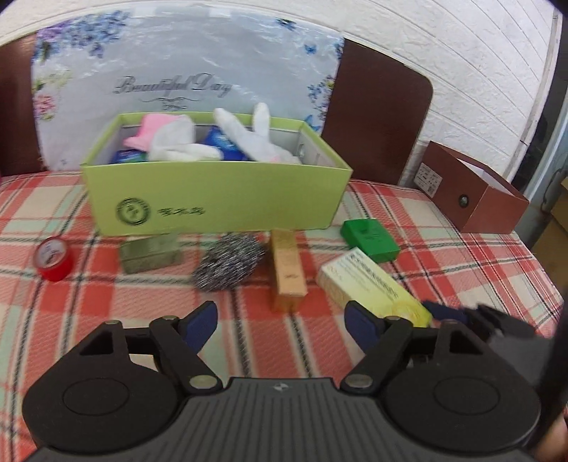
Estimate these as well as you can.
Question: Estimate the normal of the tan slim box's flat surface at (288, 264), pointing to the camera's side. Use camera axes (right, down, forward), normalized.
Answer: [0.25, -0.73, -0.63]

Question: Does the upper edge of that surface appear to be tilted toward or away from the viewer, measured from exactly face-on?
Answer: Away

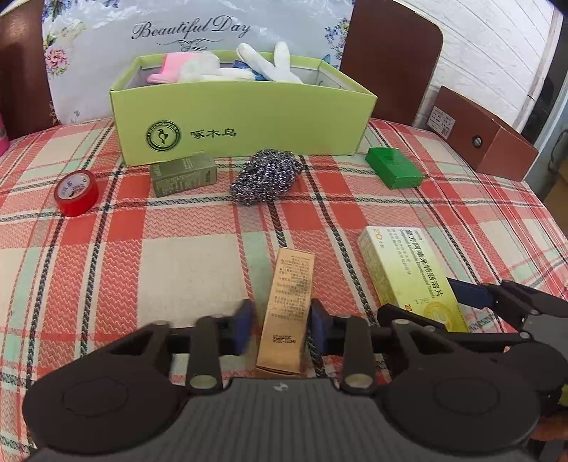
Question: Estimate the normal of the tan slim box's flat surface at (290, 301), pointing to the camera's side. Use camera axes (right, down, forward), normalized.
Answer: [0.13, -0.63, -0.77]

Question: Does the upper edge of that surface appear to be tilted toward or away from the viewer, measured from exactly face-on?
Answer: Away

